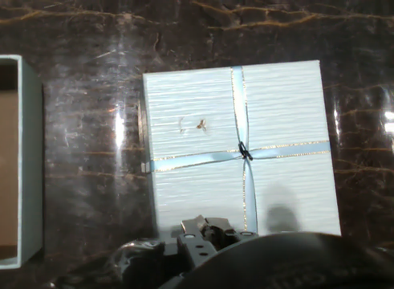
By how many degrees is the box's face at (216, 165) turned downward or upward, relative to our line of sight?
0 deg
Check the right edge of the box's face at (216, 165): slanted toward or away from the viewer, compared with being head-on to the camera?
Away
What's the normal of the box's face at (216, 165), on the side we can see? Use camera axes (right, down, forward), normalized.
(0.20, -0.06, -0.98)
